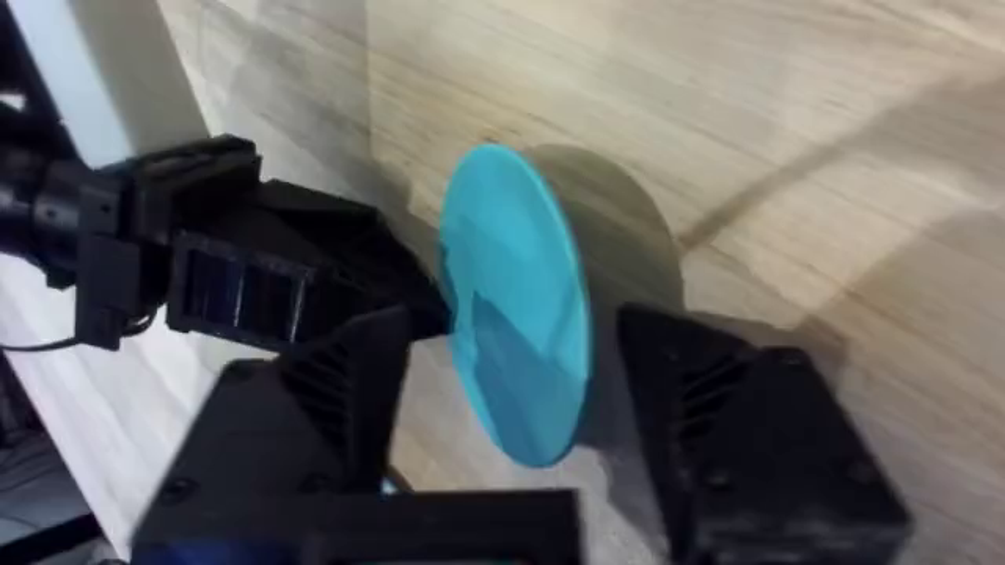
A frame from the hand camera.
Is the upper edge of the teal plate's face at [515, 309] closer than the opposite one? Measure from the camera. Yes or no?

yes

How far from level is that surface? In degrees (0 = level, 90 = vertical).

28°

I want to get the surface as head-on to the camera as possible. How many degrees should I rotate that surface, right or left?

turn it right by 64°

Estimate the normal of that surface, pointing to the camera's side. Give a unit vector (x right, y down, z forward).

(-0.90, 0.12, -0.42)

